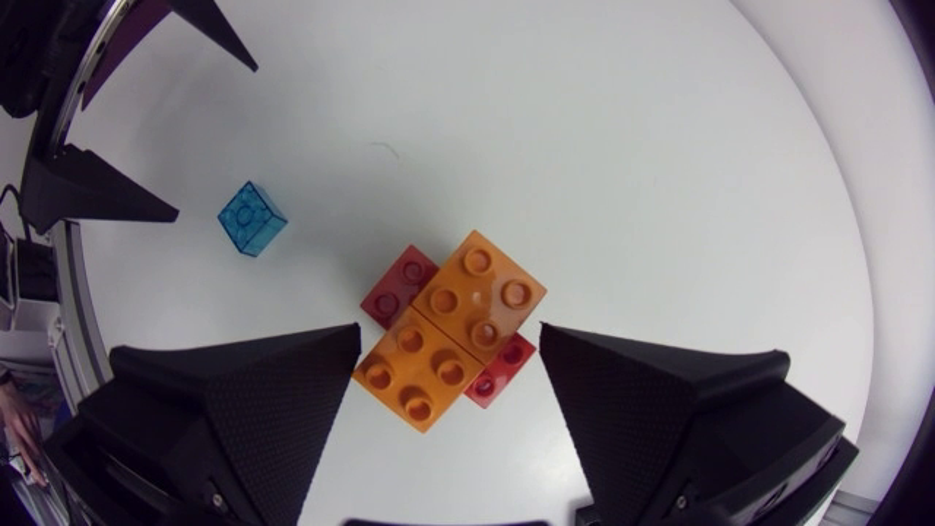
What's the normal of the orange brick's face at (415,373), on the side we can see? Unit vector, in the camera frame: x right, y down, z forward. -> x=0.00, y=-0.13, z=-0.99
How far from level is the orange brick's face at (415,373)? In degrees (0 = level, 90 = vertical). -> 4 degrees.
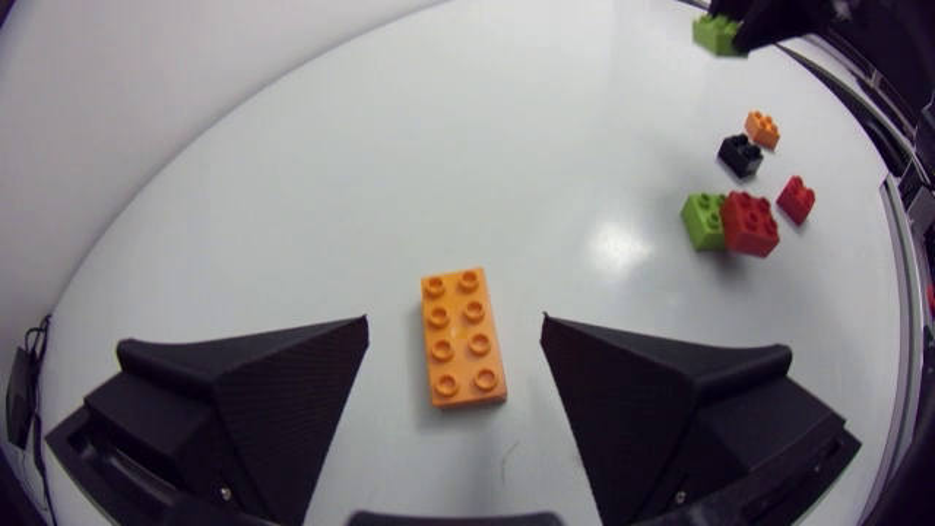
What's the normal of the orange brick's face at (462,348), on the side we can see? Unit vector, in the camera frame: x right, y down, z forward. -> x=-0.04, y=-0.55, z=-0.83
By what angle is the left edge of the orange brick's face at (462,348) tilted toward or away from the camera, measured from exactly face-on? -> Away from the camera by 3 degrees.
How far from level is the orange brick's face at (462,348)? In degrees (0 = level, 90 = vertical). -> 4 degrees.
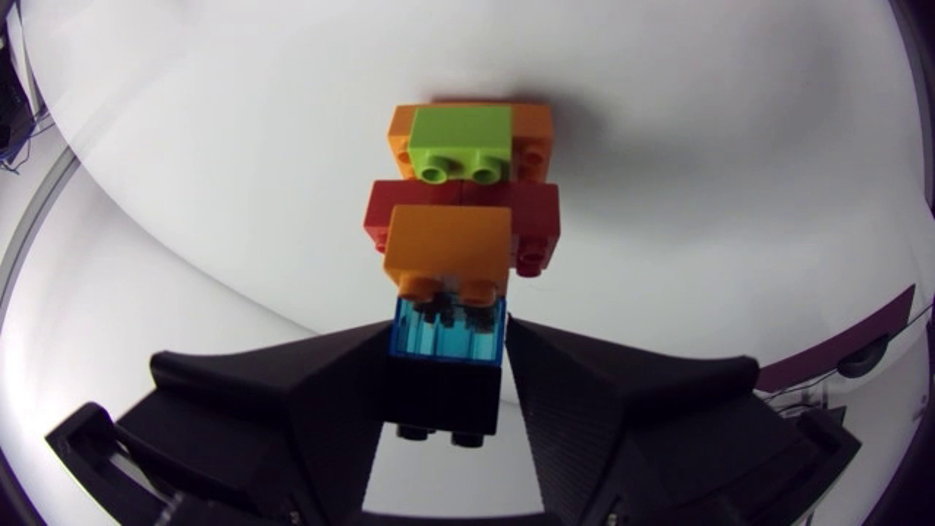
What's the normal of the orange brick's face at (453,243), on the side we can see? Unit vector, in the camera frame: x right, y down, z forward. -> x=-0.03, y=-0.31, z=-0.95
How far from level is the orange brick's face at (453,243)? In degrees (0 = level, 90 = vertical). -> 77 degrees.
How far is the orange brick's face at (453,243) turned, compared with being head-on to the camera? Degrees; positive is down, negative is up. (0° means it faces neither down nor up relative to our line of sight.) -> -22
